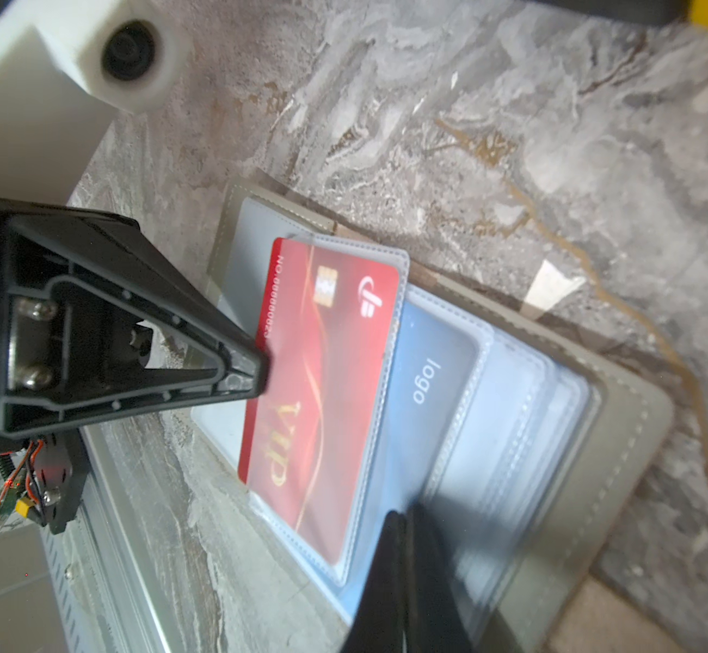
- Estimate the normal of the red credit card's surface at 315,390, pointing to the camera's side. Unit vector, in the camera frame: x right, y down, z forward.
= (-0.65, 0.01, -0.76)
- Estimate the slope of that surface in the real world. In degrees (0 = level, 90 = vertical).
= 2°.
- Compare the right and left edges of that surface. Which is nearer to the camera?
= The right edge.
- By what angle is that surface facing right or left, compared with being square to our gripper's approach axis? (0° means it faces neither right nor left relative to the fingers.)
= Left by 36°.
